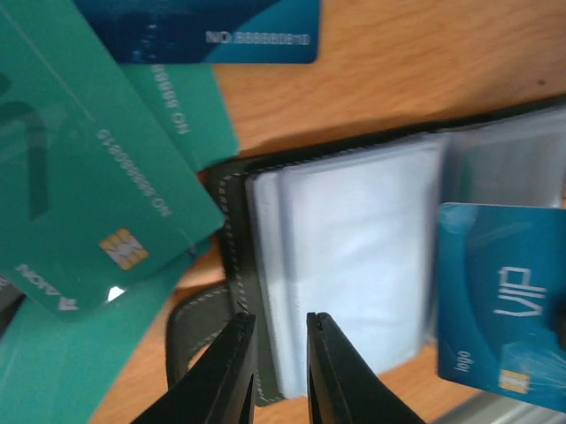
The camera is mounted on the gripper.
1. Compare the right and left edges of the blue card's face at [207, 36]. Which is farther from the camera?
the right edge
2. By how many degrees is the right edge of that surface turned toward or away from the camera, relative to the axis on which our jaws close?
away from the camera by 21 deg
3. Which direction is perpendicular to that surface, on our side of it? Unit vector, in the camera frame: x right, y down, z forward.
[0.35, 0.38, -0.86]
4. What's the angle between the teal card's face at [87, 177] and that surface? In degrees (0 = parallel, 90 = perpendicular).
1 deg
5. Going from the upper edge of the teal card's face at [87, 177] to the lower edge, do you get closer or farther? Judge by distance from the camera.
farther
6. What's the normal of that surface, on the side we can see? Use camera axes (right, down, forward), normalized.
[0.35, 0.35, -0.87]
